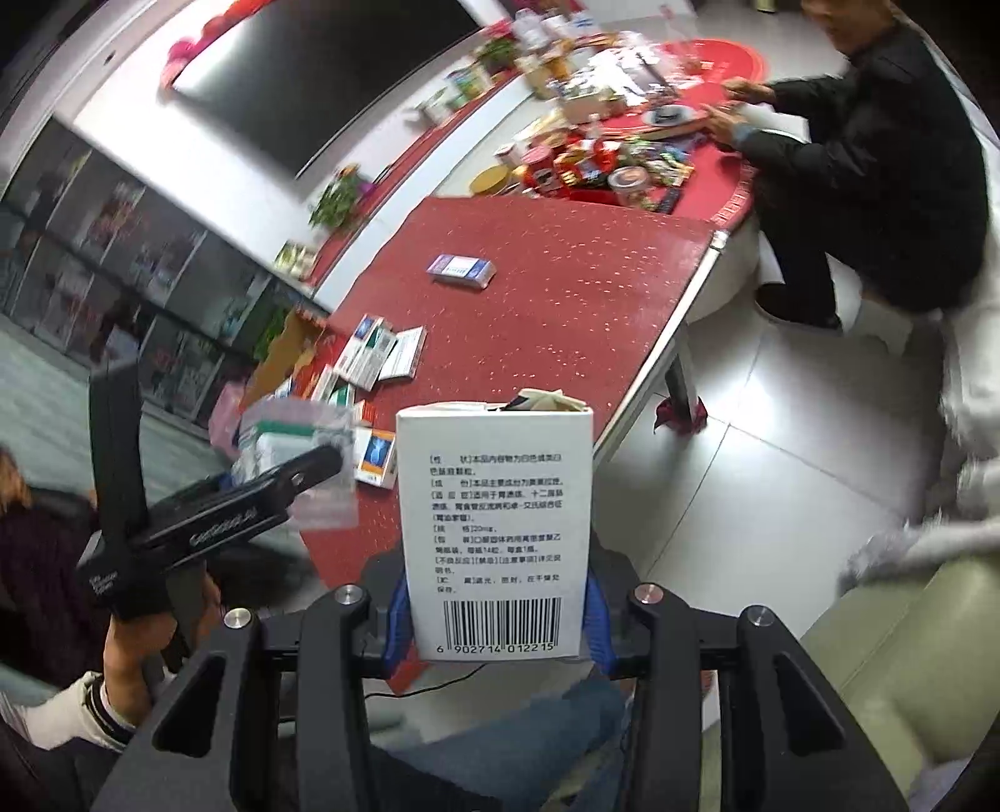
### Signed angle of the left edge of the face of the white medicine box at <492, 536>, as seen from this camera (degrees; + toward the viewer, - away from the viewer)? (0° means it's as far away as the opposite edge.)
1

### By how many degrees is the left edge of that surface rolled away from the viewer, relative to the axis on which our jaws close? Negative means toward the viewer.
-2

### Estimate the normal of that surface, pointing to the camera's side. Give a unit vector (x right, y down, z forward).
x=0.04, y=-0.03, z=-1.00

